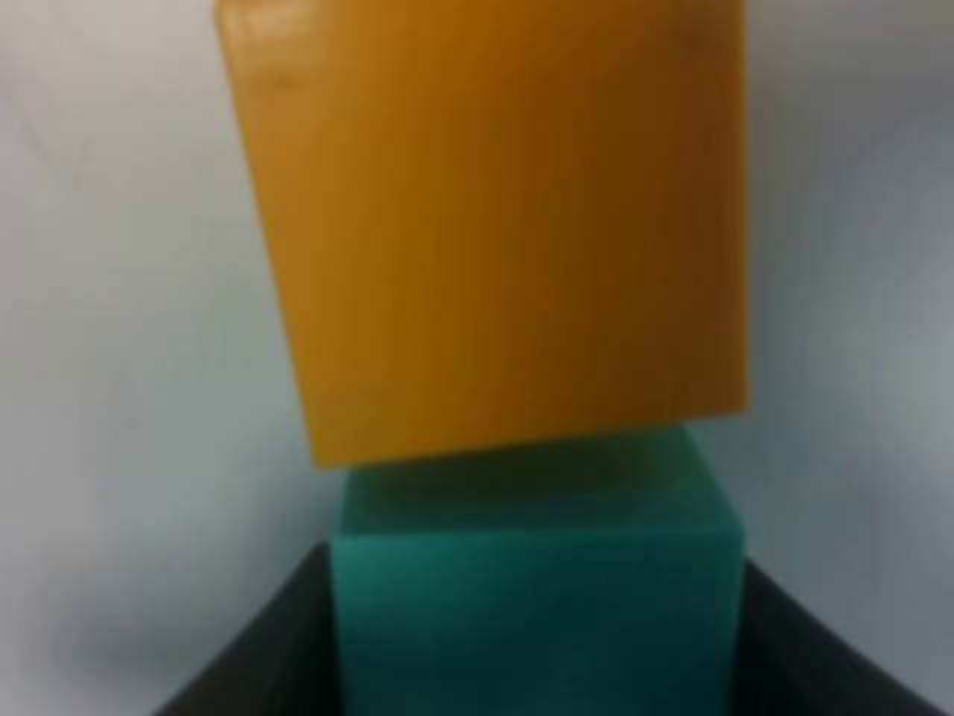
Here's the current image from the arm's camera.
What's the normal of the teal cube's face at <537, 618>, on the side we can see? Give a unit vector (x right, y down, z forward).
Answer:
(0.01, 0.30, -0.95)
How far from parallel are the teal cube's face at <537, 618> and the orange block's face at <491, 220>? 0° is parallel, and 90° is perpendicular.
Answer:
5 deg
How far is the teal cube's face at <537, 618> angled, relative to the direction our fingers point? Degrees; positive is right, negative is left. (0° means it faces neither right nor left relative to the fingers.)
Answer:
0
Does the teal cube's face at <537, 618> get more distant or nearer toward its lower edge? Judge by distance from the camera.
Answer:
more distant
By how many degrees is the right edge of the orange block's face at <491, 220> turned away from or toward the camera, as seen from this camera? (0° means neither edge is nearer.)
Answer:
away by 5 deg
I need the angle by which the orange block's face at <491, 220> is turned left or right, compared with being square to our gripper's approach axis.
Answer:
right by 4 deg
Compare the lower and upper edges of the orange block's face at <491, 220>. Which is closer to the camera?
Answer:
upper
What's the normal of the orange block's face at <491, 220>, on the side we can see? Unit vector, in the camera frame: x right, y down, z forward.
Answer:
(0.08, 0.34, -0.94)
